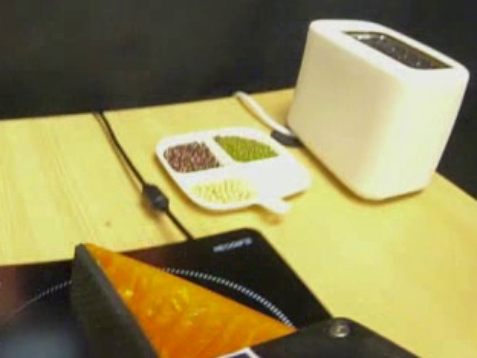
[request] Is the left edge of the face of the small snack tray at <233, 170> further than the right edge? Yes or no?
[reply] no
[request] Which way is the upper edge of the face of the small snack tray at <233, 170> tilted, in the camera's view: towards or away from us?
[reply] away from us
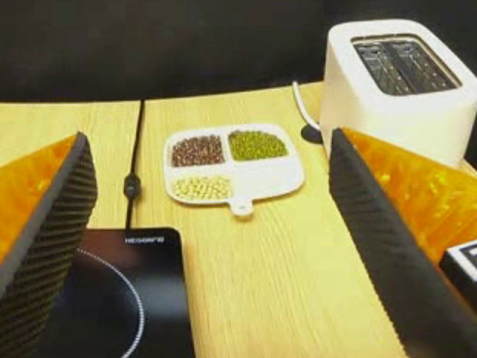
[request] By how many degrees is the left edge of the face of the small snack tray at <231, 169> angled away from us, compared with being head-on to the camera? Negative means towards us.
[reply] 7
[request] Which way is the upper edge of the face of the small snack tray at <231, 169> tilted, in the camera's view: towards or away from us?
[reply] away from us
